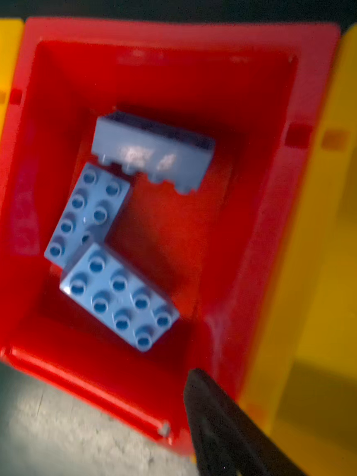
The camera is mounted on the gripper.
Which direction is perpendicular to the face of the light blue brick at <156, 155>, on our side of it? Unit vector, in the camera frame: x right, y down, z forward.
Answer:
[-0.06, 0.30, -0.95]
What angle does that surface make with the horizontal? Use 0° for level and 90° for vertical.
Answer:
17 degrees
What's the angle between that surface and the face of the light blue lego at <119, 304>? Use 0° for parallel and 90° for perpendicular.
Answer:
19 degrees
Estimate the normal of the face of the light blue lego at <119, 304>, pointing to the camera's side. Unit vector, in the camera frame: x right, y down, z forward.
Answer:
[0.26, 0.19, -0.95]
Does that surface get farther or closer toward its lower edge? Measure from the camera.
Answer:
Farther
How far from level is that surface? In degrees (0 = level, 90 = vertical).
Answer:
17 degrees
